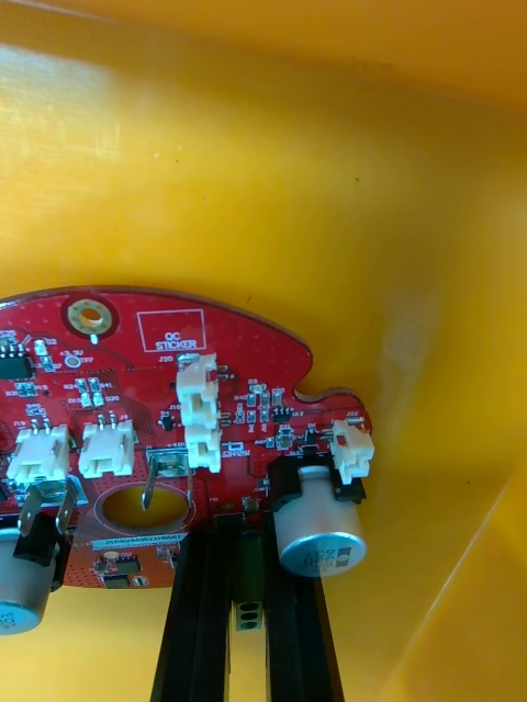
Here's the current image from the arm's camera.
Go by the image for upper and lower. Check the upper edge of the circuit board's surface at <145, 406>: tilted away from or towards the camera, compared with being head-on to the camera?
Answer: Towards
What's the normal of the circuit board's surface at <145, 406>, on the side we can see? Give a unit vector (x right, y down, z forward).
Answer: (0.10, 0.55, -0.83)
